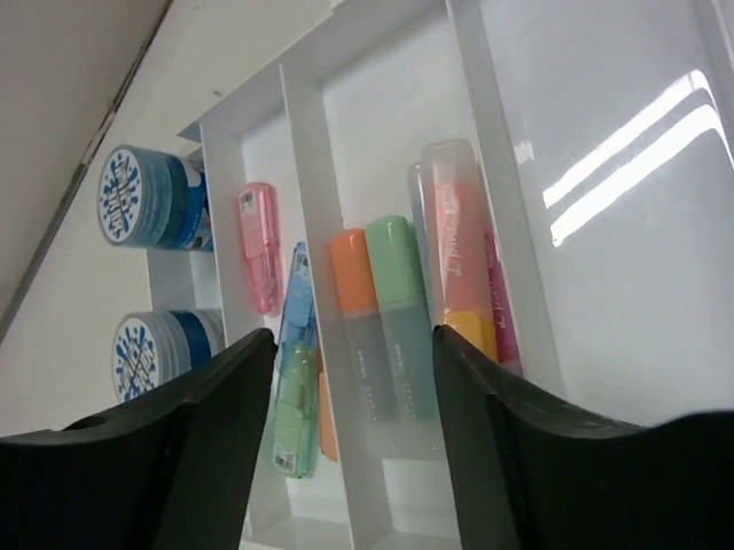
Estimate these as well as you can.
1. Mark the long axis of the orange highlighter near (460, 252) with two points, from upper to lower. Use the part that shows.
(446, 141) and (473, 362)
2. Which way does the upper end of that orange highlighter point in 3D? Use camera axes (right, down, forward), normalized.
(-0.07, -0.98, 0.21)
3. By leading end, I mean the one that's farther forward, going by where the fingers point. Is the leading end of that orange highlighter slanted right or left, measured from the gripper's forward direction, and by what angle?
Left by 4°
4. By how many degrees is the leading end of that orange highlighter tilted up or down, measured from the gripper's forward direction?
Up by 28°
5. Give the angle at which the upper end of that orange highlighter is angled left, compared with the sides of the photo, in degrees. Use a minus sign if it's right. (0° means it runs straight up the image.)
7
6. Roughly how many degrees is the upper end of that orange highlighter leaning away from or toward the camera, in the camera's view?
Away from the camera by 15°
